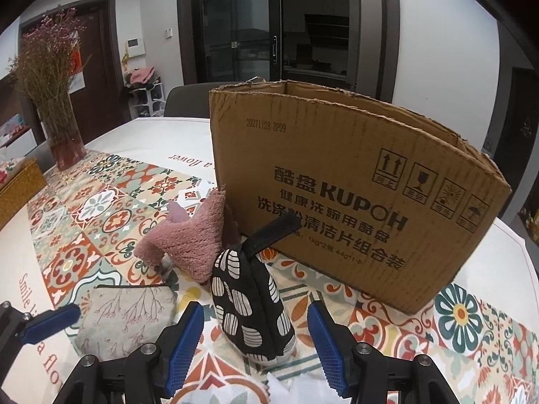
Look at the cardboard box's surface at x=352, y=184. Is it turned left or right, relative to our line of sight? left
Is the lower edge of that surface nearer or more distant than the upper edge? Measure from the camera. more distant
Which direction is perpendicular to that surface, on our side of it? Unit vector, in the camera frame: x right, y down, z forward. (-0.52, 0.51, -0.69)
